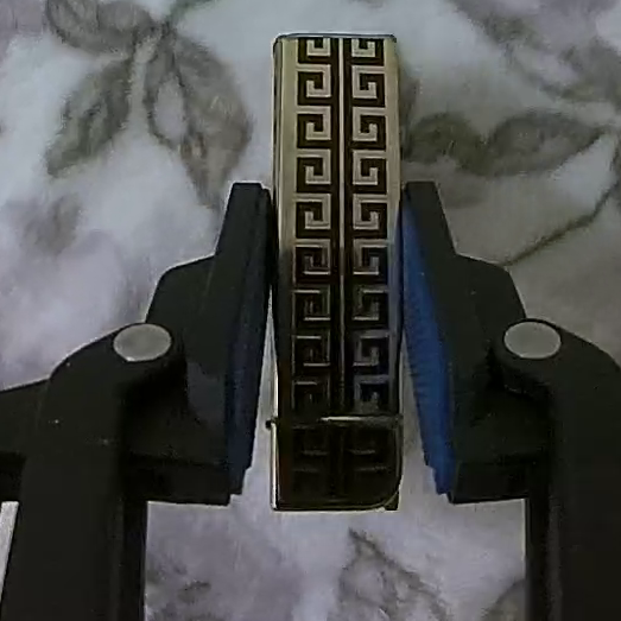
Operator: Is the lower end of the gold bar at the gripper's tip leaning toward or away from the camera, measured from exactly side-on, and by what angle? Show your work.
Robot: Ends: lower 335,510; upper 341,36
Axis, upper to lower (right, down, forward): x=-0.02, y=1.00, z=-0.01
Result: 4° toward
